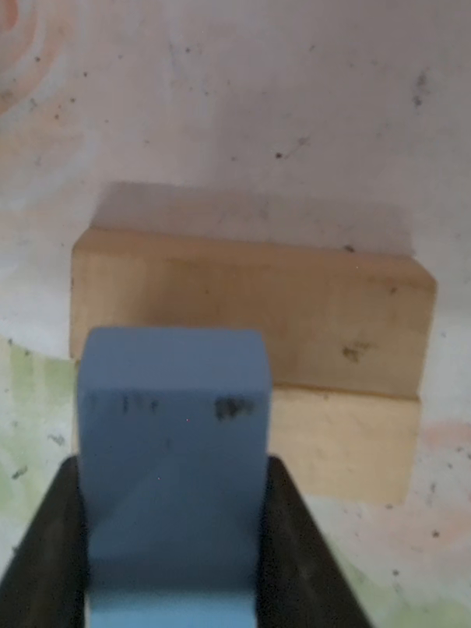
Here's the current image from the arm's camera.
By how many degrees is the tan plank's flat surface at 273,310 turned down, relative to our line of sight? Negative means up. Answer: 24
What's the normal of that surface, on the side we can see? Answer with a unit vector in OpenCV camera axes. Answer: (0.04, 0.41, -0.91)
